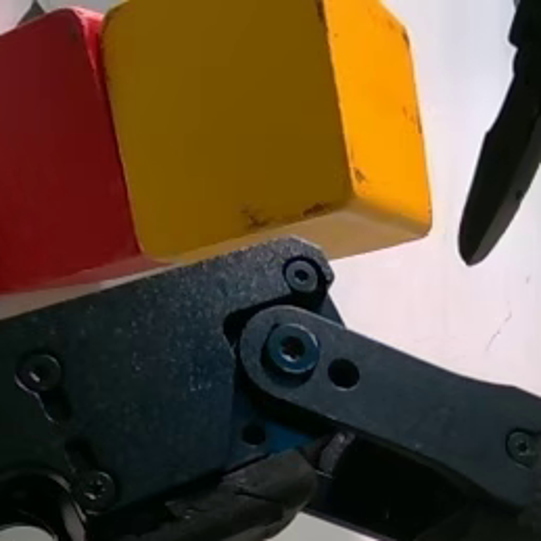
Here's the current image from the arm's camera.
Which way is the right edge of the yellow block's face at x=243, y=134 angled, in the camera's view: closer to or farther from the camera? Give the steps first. Normal (right, down, forward): x=-0.46, y=-0.05, z=-0.89
Result: Closer to the camera.
